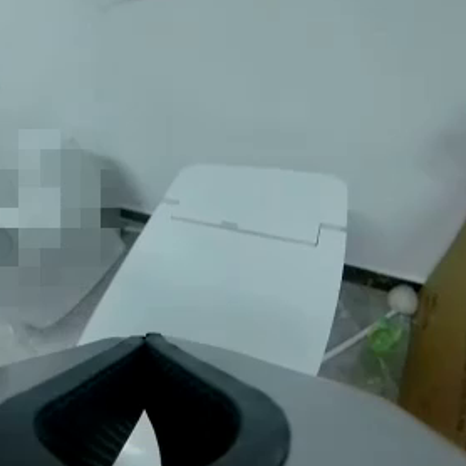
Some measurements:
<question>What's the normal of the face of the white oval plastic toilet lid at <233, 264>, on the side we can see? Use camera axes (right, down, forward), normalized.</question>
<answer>x=-0.09, y=-0.60, z=-0.79</answer>
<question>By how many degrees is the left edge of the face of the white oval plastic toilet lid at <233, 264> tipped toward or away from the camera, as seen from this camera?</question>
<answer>Away by 5°.</answer>
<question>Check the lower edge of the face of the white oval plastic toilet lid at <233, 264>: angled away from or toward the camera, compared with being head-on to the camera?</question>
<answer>Toward.</answer>
